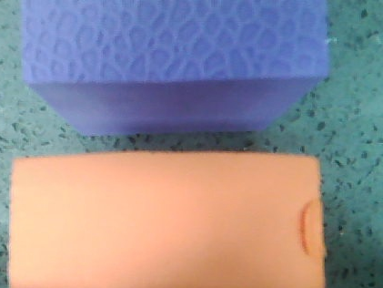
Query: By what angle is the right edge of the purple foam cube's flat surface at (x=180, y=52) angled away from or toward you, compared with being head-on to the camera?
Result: away from me by 1°
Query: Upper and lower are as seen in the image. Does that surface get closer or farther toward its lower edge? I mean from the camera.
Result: closer
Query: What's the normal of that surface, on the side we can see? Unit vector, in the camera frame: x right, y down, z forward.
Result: [0.04, -0.14, -0.99]
